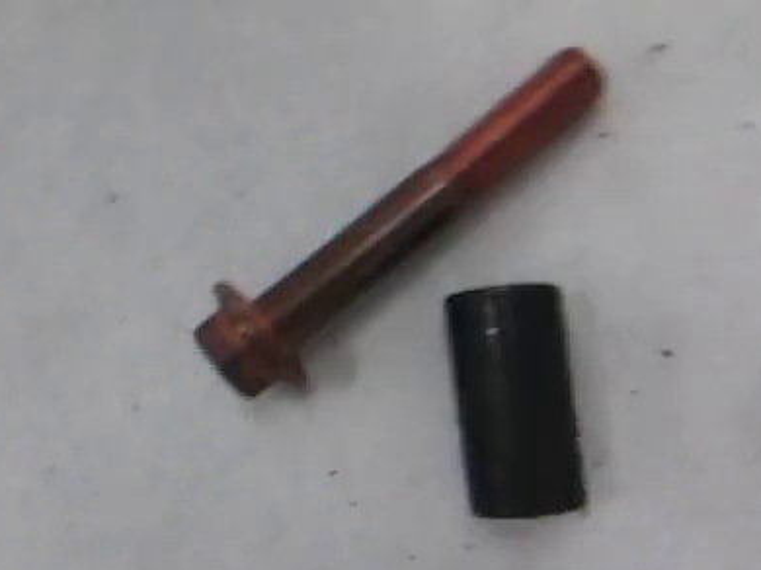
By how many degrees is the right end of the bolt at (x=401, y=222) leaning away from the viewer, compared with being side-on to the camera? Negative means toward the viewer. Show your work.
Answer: Ends: right (x=594, y=64); left (x=220, y=369)
Axis, left to right (right, down, forward): x=0.78, y=-0.63, z=0.00
Result: 3
